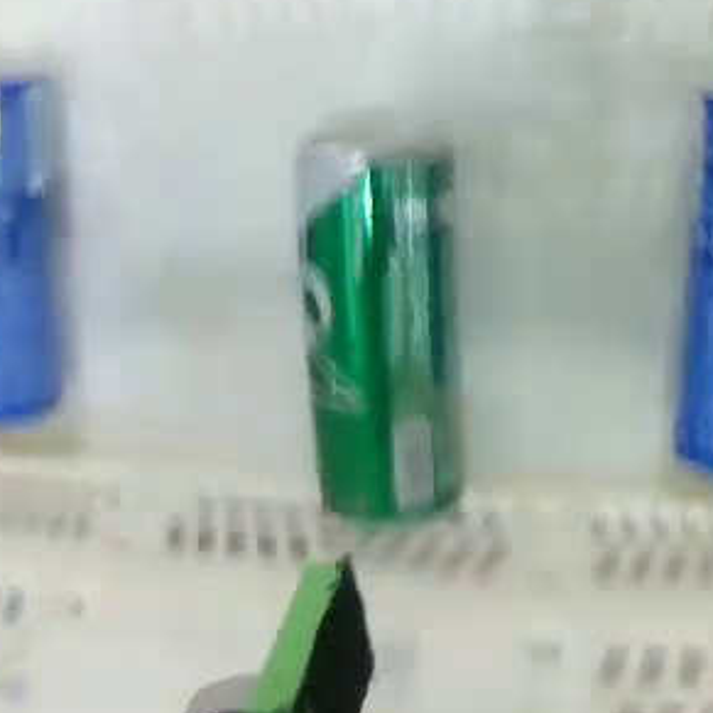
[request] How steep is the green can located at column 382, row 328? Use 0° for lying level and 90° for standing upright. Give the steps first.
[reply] Ends: lower column 397, row 522; upper column 372, row 134
Axis, upper to lower (right, down, forward): x=0.07, y=0.95, z=0.30
Up: x=-0.21, y=0.34, z=-0.92
Result: 1°.
